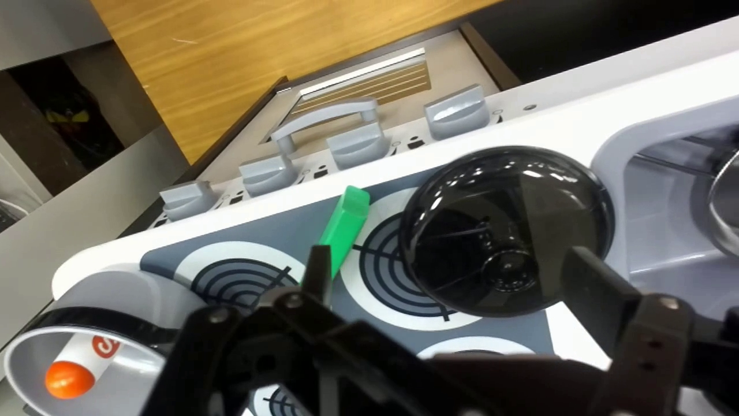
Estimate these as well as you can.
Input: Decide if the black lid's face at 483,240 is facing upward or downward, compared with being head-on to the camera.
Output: Down.
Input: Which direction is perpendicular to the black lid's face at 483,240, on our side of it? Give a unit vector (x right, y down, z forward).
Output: (-0.02, 0.48, -0.88)
